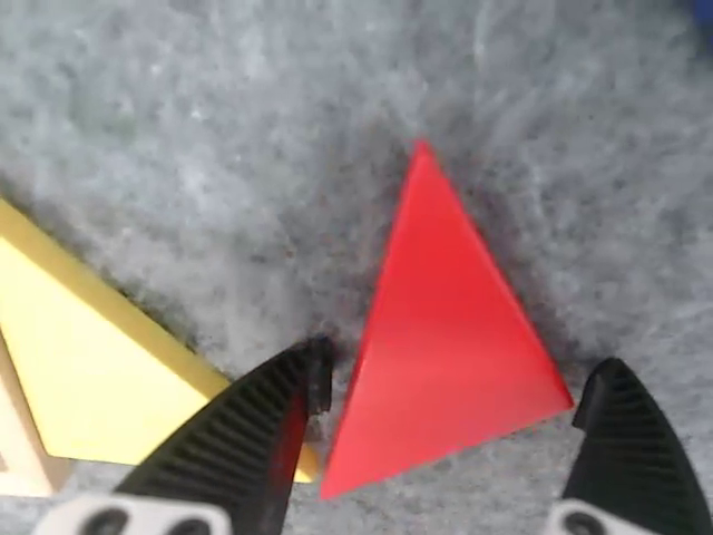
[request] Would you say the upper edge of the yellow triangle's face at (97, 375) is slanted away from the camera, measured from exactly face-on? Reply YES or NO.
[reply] NO
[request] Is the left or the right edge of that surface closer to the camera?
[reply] the right edge
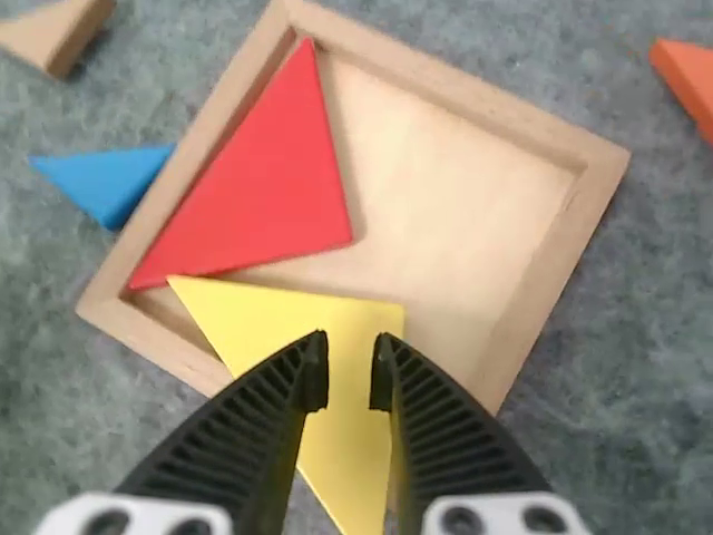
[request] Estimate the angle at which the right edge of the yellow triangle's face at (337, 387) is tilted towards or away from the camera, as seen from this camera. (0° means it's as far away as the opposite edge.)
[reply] towards the camera by 7°
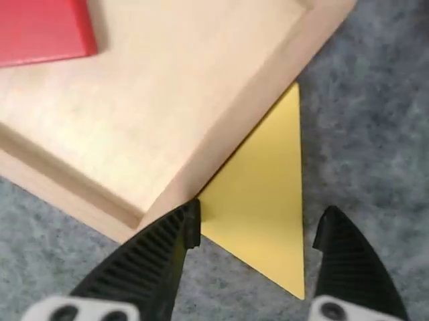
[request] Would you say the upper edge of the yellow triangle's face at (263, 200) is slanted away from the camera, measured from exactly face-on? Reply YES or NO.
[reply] NO
